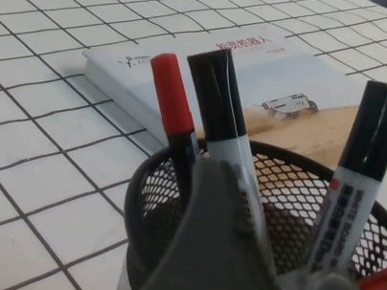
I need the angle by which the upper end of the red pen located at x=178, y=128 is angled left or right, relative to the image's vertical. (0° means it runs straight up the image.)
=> 9 degrees left
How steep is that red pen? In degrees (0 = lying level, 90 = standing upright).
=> 59 degrees
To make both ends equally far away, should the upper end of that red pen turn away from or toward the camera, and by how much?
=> Turn it 11 degrees away from the camera
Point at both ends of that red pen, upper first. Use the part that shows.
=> x=166, y=53 and x=191, y=206
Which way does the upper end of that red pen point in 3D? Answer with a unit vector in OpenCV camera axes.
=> (-0.15, -0.96, -0.22)
